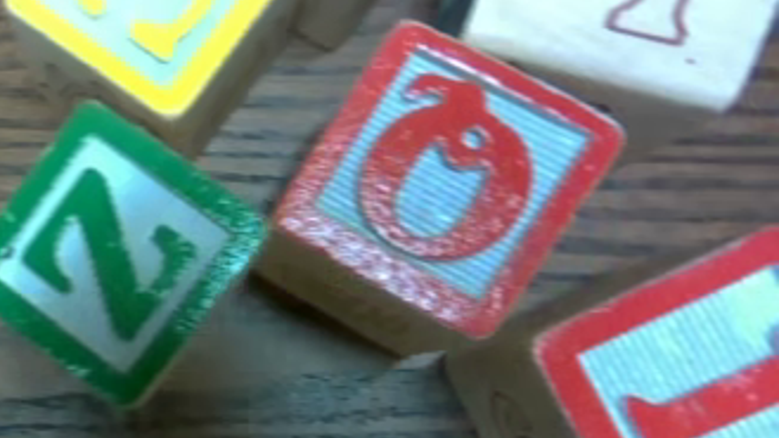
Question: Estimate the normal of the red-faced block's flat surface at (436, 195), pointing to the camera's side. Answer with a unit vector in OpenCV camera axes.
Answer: [0.24, -0.21, -0.95]

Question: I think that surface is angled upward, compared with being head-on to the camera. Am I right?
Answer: Yes.

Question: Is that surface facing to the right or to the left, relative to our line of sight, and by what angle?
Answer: 17° to the right.

